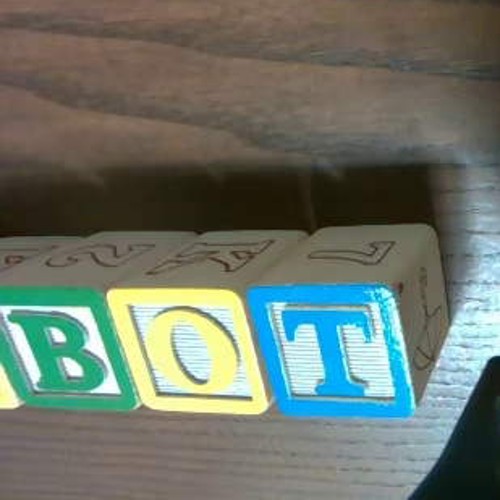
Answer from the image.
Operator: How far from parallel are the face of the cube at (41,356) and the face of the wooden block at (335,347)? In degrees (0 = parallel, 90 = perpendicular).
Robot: 1 deg
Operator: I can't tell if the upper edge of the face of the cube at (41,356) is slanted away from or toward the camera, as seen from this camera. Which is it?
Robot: toward the camera
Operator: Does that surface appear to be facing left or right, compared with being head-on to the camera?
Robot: left
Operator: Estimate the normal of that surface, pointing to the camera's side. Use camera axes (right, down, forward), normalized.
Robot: [-0.53, 0.38, -0.76]
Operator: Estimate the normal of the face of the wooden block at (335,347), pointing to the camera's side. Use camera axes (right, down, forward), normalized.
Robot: [-0.52, 0.39, -0.76]
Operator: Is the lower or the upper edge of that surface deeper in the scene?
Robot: the lower edge
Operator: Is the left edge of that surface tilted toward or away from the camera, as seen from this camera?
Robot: away from the camera
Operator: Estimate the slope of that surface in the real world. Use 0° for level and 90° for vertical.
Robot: 0 deg
